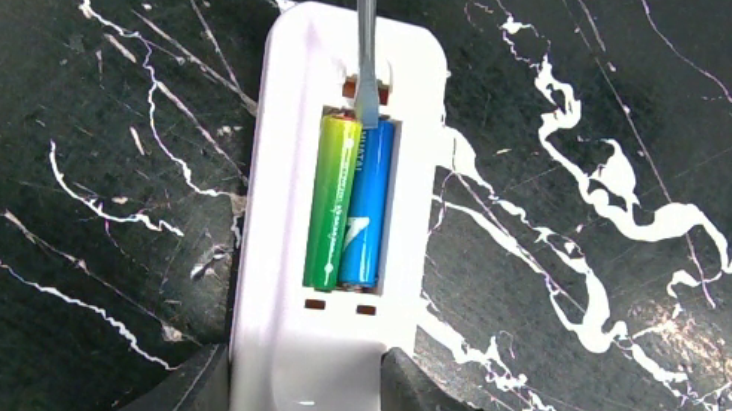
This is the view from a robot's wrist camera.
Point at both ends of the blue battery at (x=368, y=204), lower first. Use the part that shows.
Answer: (x=357, y=286) and (x=379, y=119)
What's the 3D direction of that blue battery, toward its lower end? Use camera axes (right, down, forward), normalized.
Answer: x=-0.13, y=0.99, z=-0.10
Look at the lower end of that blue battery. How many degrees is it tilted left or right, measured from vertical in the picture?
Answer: left by 8 degrees
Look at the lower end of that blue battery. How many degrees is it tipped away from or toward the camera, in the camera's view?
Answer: toward by 6 degrees
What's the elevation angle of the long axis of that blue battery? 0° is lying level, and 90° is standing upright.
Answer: 4 degrees
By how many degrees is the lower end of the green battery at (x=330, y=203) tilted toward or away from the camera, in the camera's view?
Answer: toward by 3 degrees
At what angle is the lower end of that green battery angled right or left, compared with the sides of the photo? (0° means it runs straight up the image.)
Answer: left by 8 degrees
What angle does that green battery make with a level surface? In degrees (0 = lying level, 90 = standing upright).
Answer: 6 degrees
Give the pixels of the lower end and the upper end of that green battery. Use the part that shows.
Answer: (x=319, y=289) and (x=342, y=114)
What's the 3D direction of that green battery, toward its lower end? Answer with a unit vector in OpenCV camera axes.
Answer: x=-0.13, y=0.99, z=-0.06
